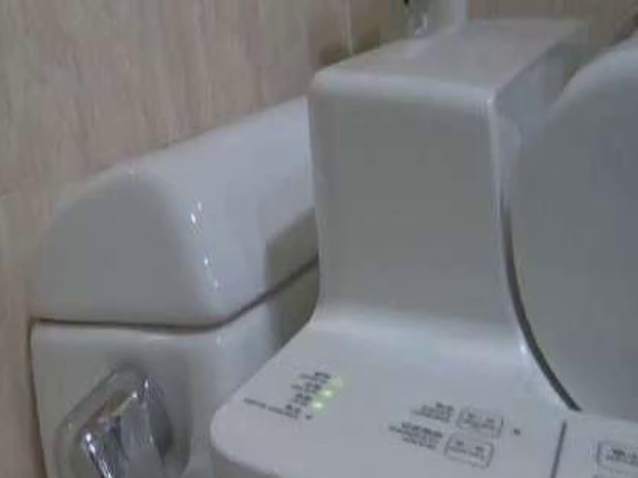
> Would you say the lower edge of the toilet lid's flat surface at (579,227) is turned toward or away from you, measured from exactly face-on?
Away
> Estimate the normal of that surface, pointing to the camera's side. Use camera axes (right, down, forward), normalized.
(-0.47, 0.19, -0.86)
